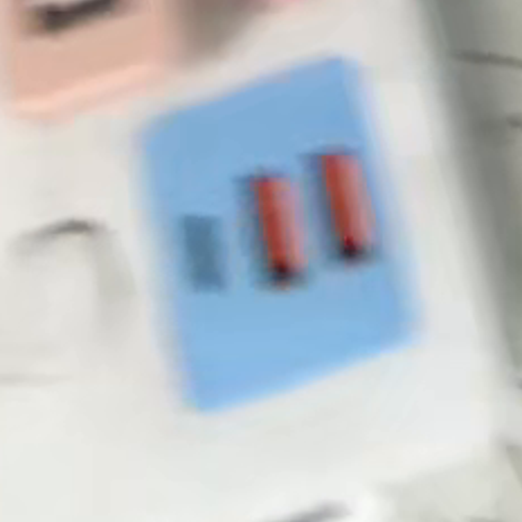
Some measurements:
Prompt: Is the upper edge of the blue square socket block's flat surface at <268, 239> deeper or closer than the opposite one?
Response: Closer

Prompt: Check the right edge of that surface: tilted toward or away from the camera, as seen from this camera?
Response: Toward the camera

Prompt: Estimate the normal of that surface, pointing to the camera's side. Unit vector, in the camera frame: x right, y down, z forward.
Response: (-0.19, 0.19, -0.96)

